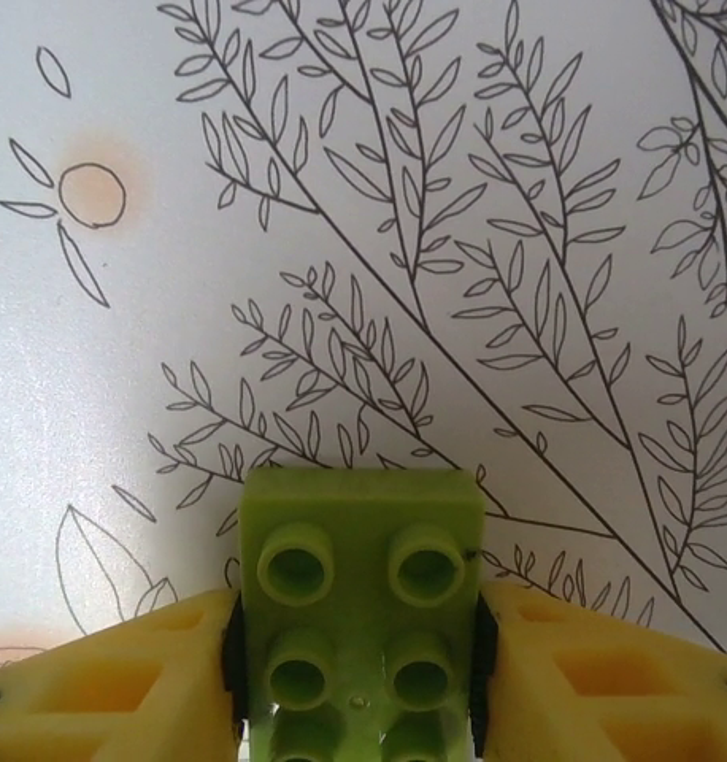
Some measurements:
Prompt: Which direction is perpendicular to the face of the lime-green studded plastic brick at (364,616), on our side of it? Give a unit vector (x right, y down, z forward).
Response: [-0.01, 0.20, -0.98]

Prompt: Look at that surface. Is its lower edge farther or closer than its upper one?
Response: farther

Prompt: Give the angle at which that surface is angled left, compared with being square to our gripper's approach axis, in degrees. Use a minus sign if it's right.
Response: 2

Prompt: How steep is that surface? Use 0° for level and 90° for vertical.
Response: 4°

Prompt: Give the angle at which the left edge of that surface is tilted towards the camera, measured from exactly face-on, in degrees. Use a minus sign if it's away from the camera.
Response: -1

